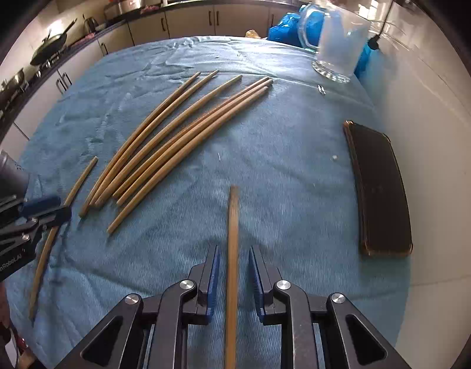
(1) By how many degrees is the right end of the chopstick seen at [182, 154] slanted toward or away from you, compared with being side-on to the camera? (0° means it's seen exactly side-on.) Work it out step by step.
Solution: Ends: right [267, 87]; left [108, 233]
Axis, left to right (right, down, forward): x=0.63, y=-0.69, z=0.36
Result: 24° away.
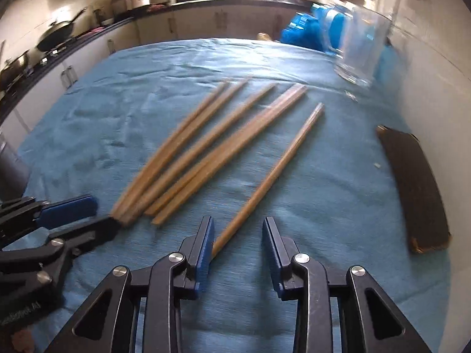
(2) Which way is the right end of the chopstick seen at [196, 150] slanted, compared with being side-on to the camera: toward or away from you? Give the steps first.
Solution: Ends: right [274, 83]; left [124, 223]
Axis, left to right (right, down, forward): x=0.58, y=-0.68, z=0.44
Result: Away.
